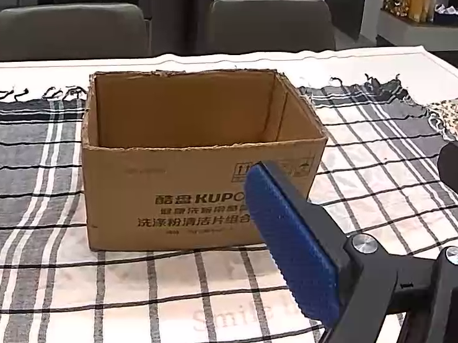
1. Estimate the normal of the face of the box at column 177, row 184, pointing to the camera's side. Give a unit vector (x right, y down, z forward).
(0.21, 0.67, -0.71)
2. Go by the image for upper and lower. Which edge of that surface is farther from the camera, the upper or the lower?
lower
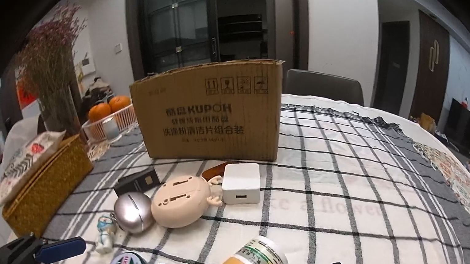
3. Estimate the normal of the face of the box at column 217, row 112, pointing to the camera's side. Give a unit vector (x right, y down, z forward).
(-0.22, 0.43, -0.87)
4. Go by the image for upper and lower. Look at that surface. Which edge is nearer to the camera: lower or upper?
upper
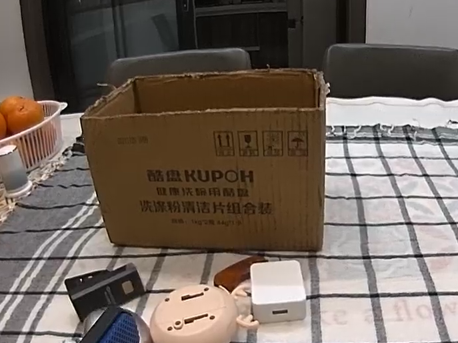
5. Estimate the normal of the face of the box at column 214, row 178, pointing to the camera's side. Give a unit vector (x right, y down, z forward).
(-0.19, 0.48, -0.86)
